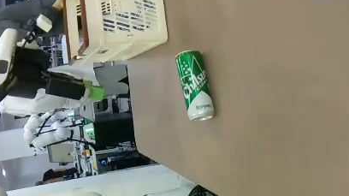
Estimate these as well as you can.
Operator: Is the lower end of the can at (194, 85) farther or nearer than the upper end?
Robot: Nearer.
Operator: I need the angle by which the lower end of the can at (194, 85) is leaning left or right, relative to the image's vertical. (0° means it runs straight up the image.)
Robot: Right by 12 deg.
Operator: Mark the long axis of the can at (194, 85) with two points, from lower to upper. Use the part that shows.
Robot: (202, 120) and (186, 50)
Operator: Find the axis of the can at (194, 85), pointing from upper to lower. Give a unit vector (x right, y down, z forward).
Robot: [0.18, 0.94, -0.30]
